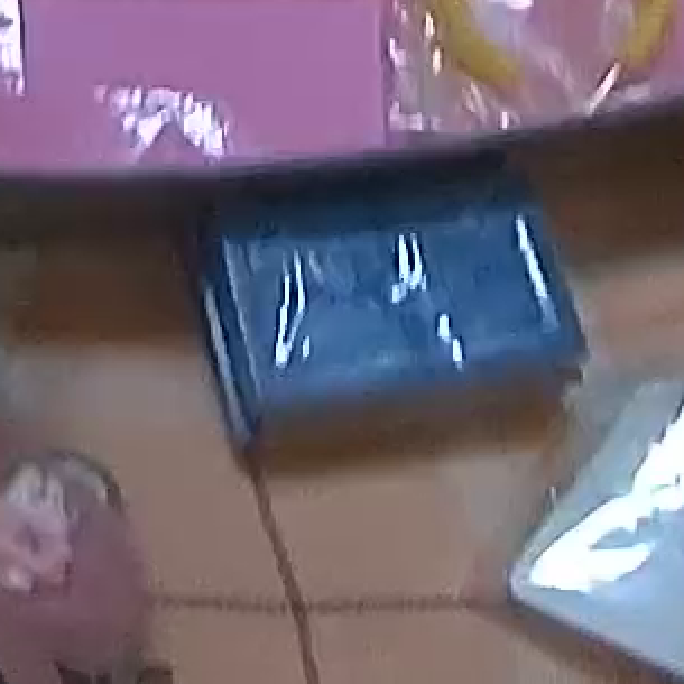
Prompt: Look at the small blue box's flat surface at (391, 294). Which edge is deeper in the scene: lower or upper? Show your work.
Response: Normal (right, down, forward): (0.15, -0.20, -0.97)
Result: Upper.

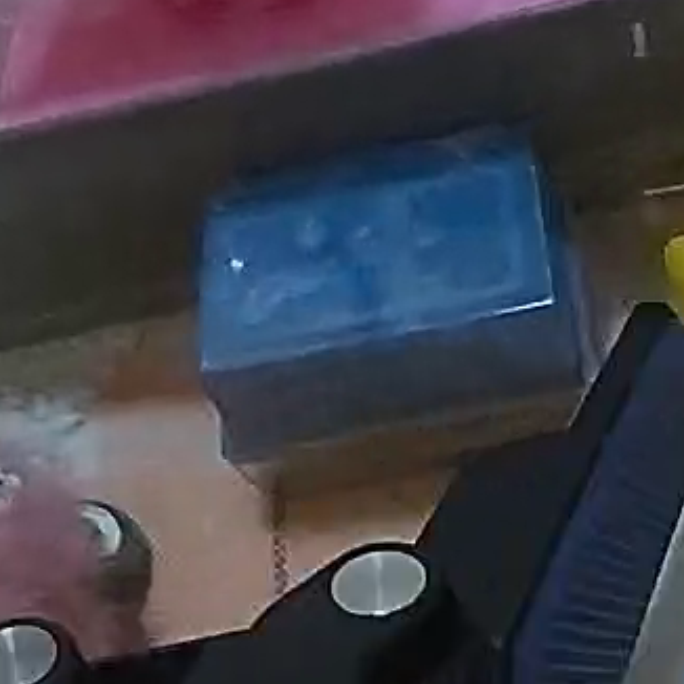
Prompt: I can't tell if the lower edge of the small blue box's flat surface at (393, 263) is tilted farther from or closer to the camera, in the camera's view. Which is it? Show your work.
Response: Normal (right, down, forward): (-0.32, -0.53, -0.79)
Result: Closer.

